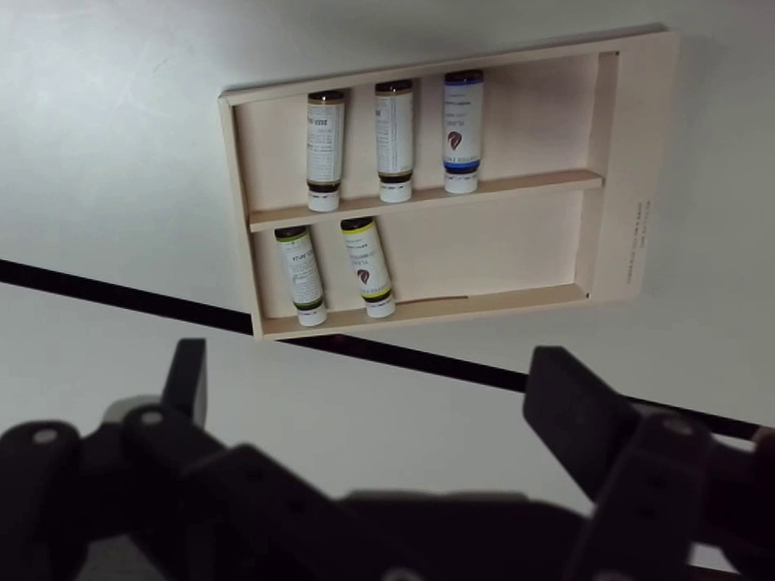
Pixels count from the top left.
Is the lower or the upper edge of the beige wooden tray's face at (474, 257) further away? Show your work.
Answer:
Normal (right, down, forward): [0.21, 0.43, -0.88]
Result: Lower
